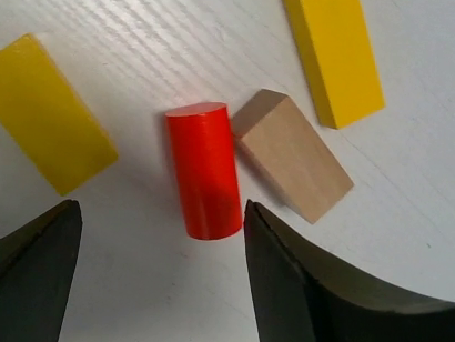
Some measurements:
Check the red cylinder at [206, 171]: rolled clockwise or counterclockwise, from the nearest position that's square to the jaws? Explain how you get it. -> Ends: upper [199, 103]; lower [214, 239]
Axis, lower to upper (right, down, forward): (-0.09, -0.94, -0.33)
Fingers: (-0.06, -0.79, 0.61)
Result: Counterclockwise.
